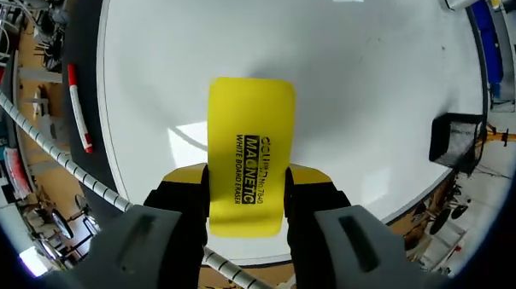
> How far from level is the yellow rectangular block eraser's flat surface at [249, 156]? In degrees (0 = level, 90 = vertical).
5°
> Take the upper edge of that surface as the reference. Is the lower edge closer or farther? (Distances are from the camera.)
Farther
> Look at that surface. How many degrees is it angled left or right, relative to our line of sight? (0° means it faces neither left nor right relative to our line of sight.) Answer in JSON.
{"direction": "right", "degrees": 4}
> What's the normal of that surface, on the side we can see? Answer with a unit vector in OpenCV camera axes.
x=0.11, y=0.21, z=-0.97
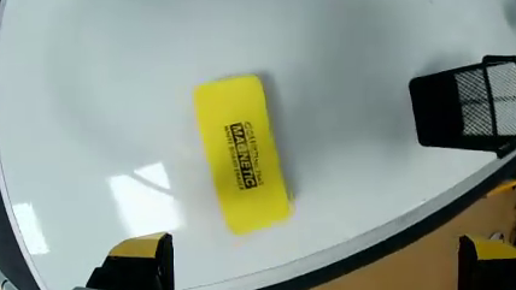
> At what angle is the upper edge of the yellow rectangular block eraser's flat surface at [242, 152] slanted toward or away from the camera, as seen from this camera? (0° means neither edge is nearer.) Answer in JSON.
{"direction": "toward", "degrees": 4}
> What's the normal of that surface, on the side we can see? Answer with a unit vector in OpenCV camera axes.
x=0.08, y=0.04, z=-1.00
